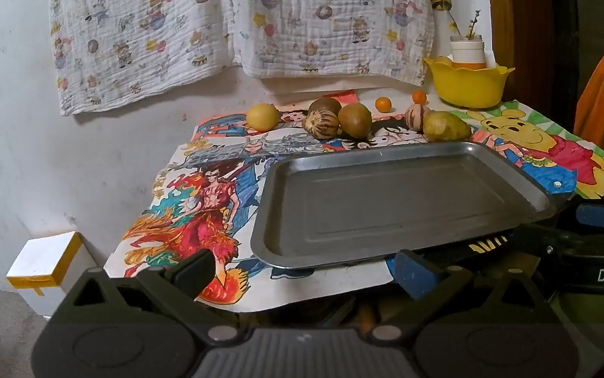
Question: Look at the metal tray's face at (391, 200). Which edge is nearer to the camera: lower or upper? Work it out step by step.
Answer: Normal (right, down, forward): [-0.12, -0.85, -0.51]
Result: lower

